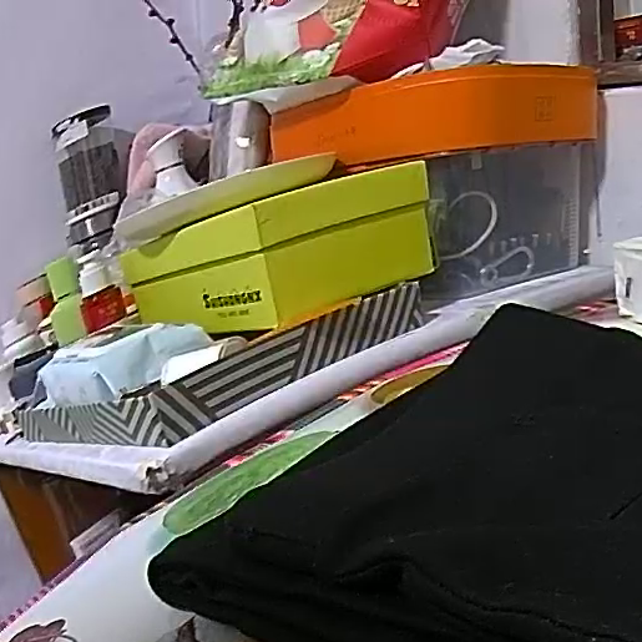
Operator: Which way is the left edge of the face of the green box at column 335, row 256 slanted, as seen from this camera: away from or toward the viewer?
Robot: Toward
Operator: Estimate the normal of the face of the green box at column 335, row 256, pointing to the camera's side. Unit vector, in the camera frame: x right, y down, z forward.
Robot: (0.53, 0.03, -0.85)
